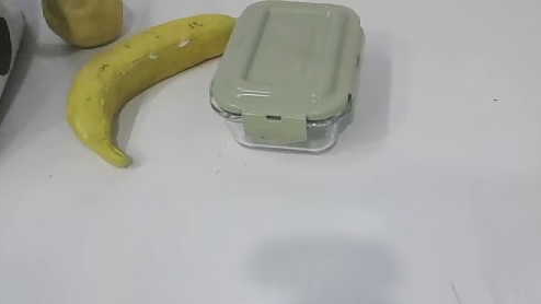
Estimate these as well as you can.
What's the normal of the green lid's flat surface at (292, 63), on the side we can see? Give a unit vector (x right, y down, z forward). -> x=-0.08, y=-0.71, z=-0.70
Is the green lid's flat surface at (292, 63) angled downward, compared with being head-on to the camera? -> No.
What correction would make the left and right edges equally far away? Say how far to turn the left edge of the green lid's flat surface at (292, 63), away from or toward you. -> Turn it toward me by 4 degrees.
